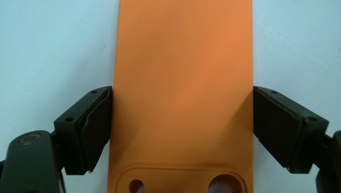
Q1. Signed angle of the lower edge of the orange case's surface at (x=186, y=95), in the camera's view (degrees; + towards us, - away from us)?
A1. 6

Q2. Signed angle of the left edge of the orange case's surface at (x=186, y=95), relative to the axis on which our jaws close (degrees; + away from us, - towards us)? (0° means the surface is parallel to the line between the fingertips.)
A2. -1

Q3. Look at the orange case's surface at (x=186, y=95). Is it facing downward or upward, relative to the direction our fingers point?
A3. Up

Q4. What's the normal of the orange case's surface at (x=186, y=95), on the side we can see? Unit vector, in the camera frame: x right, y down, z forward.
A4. x=0.02, y=-0.10, z=-0.99

